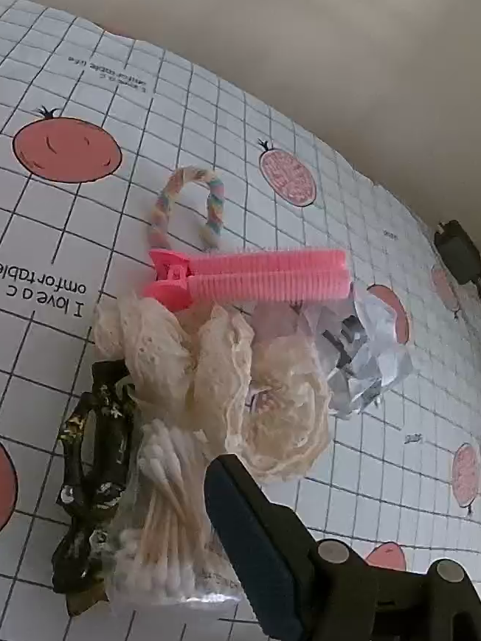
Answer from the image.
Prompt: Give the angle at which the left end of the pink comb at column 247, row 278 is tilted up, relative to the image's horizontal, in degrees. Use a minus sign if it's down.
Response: -1

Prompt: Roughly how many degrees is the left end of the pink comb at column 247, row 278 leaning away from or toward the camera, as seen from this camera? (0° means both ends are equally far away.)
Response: 1° away from the camera

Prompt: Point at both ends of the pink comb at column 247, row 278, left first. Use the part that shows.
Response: column 143, row 281 and column 350, row 277

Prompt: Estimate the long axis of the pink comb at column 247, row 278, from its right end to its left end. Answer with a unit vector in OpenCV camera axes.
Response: (-1.00, 0.01, 0.04)

